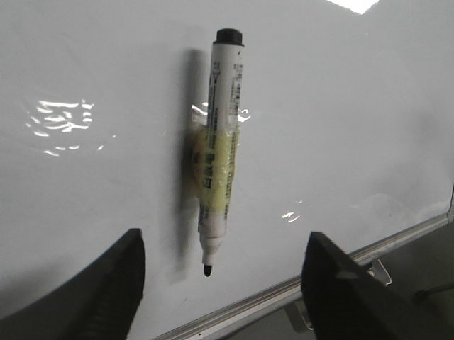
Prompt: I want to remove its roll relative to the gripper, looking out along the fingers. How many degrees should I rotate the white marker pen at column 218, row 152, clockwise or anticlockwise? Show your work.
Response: Ends: upper column 228, row 28; lower column 209, row 276
Axis, lower to upper (right, down, forward): (0.08, -0.97, -0.25)
Fingers: (-0.01, -0.39, 0.92)
Result: turn it 2° anticlockwise

